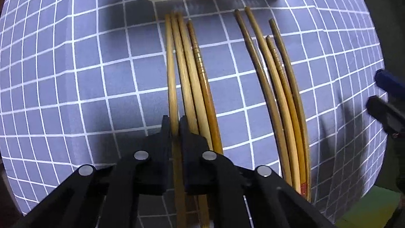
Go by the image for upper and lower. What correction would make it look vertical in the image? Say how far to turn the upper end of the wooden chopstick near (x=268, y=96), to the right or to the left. Turn it 17° to the right
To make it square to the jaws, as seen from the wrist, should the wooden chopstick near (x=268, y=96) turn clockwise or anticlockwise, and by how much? Turn it 21° clockwise
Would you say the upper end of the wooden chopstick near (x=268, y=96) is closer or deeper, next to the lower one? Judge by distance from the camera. Closer
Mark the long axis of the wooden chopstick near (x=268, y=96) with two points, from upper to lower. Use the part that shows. (x=234, y=10) and (x=287, y=186)
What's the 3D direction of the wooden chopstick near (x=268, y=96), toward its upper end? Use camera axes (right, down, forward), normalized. (-0.32, -0.94, -0.12)
